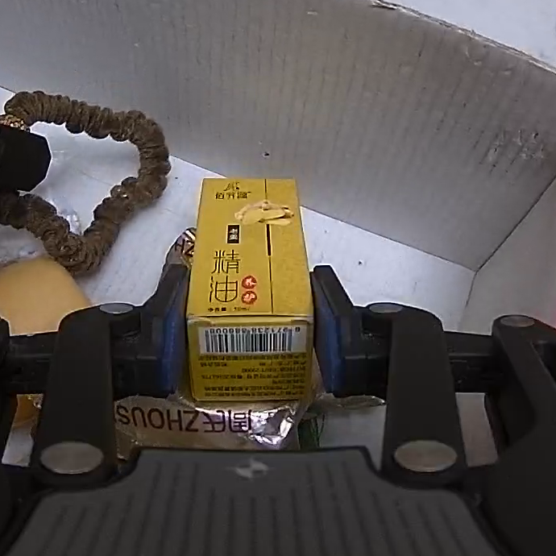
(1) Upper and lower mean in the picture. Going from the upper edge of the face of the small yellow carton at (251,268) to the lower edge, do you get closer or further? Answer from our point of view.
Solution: Closer
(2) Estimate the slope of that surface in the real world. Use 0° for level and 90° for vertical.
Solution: 26 deg
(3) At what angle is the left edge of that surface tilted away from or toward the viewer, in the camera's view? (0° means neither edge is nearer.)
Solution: Away from the viewer by 2 deg
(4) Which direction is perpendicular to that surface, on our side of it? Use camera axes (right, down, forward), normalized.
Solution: x=0.00, y=-0.73, z=-0.68
